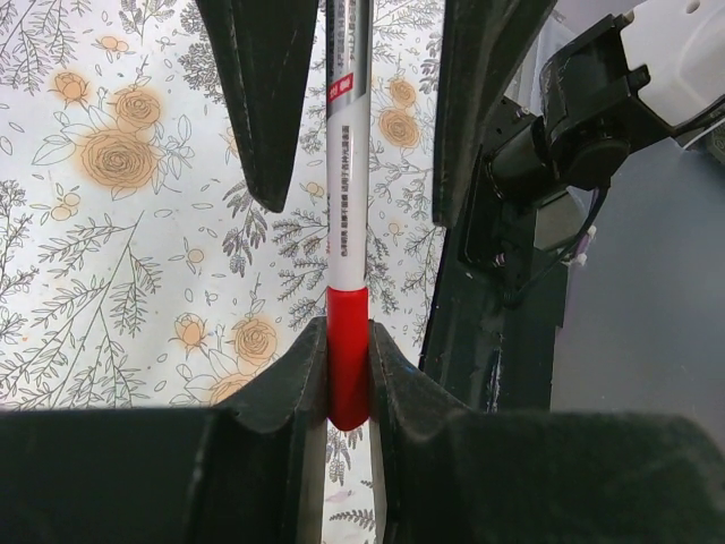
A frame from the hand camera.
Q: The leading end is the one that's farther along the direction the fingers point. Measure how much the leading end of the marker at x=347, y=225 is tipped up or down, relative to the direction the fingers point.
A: up by 59°
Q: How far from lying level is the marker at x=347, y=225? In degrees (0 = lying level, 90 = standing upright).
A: 35°
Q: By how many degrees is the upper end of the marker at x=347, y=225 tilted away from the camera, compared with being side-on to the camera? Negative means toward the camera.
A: -15
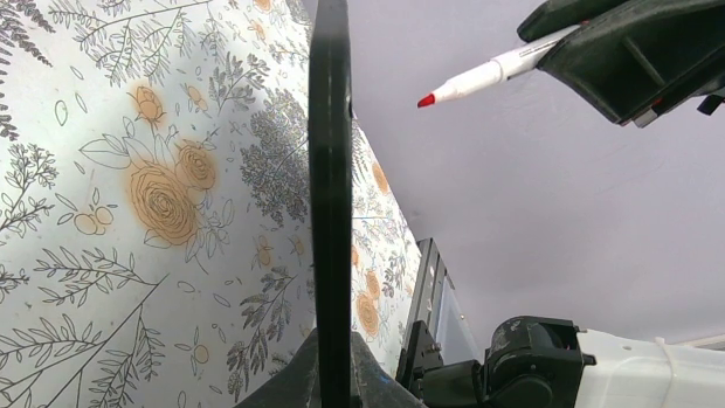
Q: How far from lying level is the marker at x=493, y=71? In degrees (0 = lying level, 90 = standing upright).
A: 58°
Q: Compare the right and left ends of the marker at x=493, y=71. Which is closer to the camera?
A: left
